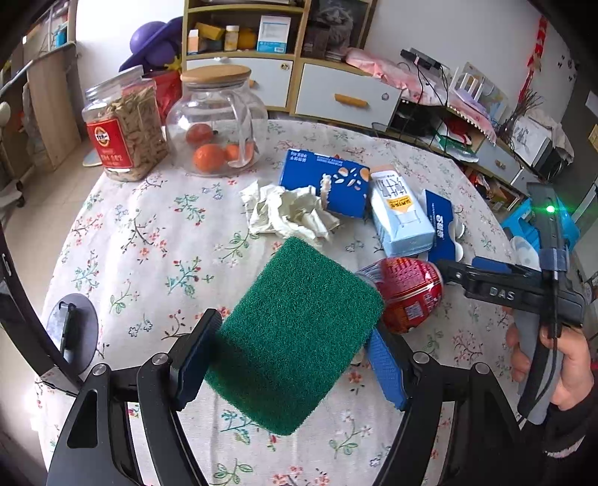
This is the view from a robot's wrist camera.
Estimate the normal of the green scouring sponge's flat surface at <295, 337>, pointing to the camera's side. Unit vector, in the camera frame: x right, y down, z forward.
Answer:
(0.07, -0.35, -0.93)
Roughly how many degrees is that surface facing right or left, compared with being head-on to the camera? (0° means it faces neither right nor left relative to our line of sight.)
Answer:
3 degrees right
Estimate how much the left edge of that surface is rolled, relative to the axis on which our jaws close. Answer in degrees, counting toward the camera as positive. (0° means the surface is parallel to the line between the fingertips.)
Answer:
2
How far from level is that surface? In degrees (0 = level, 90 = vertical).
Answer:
18 degrees
